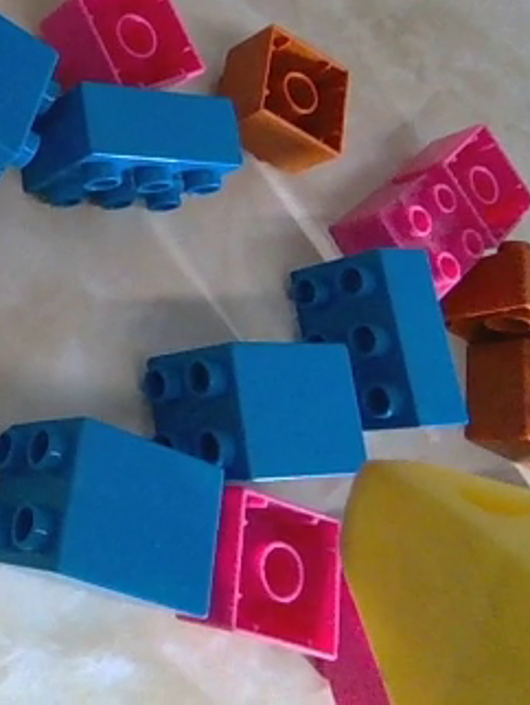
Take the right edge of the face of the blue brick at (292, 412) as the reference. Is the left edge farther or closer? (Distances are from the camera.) closer
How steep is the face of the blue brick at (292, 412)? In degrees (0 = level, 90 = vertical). 1 degree
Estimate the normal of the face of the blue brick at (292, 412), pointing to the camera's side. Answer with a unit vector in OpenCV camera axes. [0.69, -0.15, -0.71]
